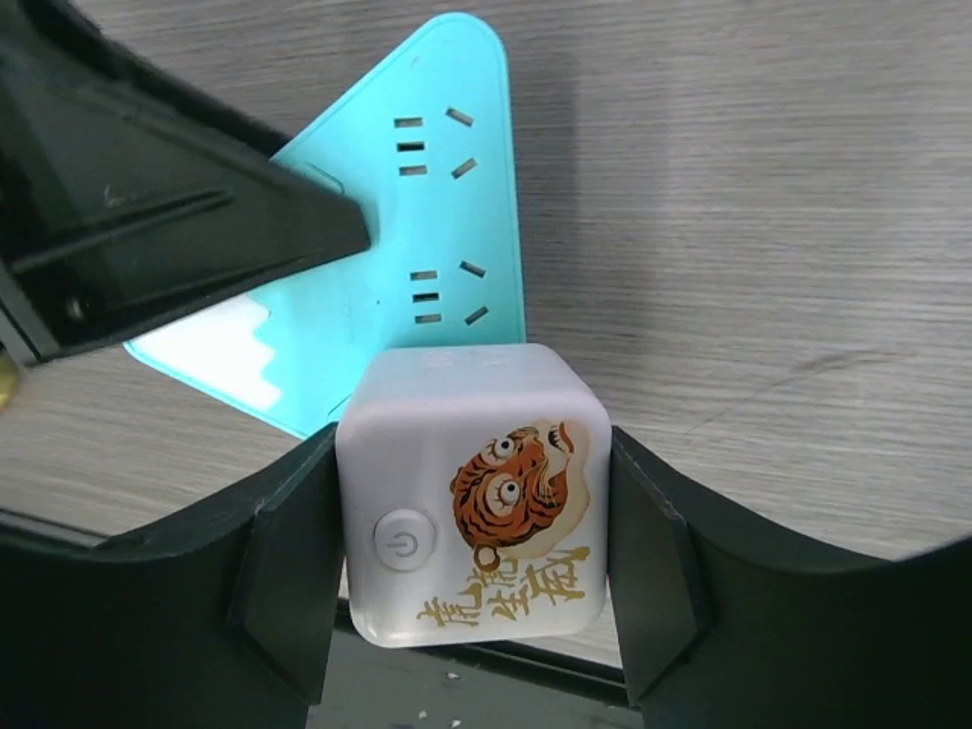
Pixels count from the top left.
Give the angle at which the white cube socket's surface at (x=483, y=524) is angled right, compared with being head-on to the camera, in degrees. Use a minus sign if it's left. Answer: 5
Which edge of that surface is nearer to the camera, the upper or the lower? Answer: Upper
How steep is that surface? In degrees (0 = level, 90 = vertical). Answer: 24 degrees
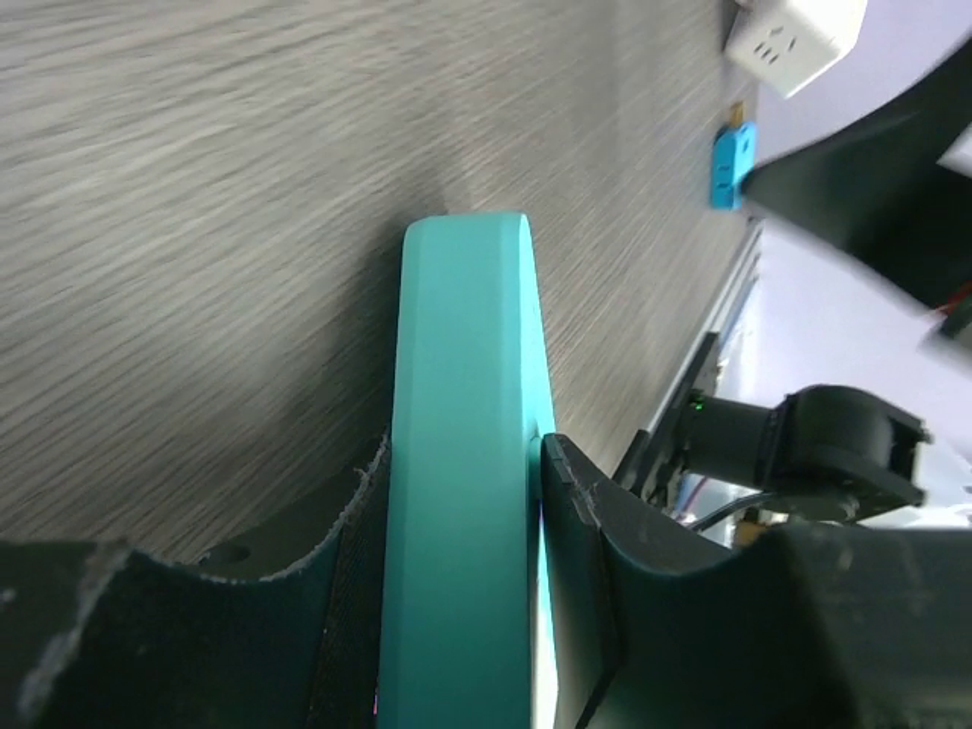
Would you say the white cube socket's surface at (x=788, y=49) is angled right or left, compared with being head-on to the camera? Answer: Left
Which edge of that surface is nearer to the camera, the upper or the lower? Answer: Upper
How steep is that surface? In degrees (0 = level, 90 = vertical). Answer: 88 degrees
